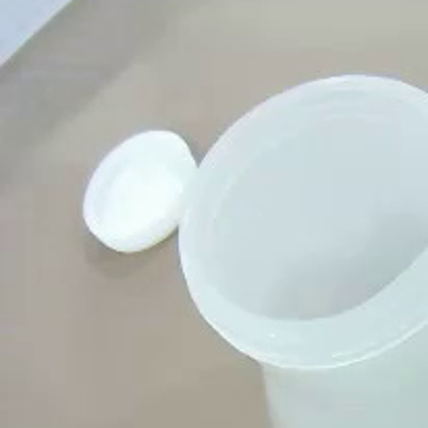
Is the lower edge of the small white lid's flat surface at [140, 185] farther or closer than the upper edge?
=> closer
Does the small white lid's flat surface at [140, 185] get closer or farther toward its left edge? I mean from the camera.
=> farther
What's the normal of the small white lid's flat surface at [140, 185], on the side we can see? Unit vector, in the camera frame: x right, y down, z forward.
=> [-0.38, -0.46, -0.80]
